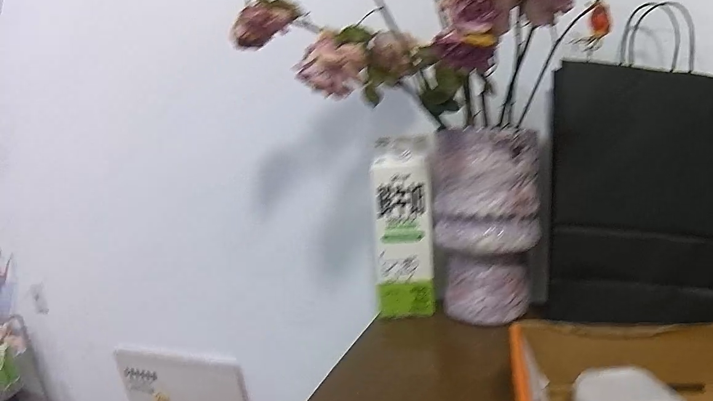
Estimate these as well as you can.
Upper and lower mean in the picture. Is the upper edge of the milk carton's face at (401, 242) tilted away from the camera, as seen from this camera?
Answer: no
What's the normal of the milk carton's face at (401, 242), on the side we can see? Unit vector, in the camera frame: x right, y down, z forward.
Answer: [-0.15, 0.11, -0.98]
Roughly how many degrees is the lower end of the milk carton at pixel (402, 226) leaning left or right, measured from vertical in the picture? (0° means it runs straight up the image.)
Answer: 2° right
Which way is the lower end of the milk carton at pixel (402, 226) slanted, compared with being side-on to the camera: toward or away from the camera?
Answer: away
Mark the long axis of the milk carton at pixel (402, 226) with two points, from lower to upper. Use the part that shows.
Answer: (406, 316) and (401, 137)
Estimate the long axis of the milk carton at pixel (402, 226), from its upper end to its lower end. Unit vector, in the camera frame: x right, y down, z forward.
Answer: [0.05, 0.99, 0.09]
